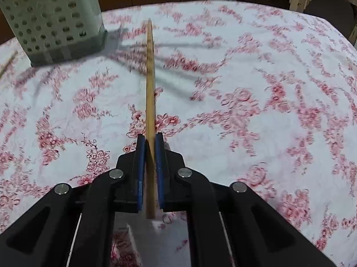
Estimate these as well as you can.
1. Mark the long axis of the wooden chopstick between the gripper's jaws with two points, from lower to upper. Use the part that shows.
[151, 218] and [150, 19]
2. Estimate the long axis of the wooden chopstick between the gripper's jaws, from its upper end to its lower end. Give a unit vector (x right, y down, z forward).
(0.10, 0.85, -0.51)
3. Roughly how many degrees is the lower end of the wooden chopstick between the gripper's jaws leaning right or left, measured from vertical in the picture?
0 degrees
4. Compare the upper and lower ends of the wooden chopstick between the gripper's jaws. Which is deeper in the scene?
the upper end
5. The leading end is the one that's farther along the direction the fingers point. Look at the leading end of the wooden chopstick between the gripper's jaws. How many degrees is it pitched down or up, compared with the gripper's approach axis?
up by 31 degrees
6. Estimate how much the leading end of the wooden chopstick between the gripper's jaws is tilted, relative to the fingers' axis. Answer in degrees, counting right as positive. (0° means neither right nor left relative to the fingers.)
0
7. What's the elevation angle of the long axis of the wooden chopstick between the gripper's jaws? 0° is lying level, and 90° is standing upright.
3 degrees
